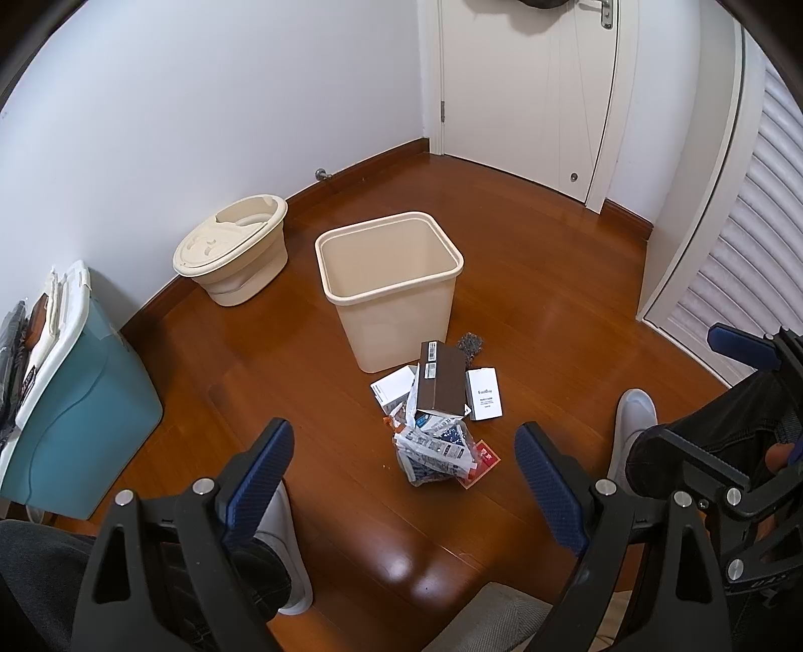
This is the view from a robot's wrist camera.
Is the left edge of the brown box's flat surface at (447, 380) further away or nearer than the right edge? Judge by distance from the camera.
Nearer
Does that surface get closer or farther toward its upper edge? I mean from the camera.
Farther
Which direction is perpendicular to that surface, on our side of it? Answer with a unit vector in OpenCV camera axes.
x=0.51, y=-0.38, z=-0.77
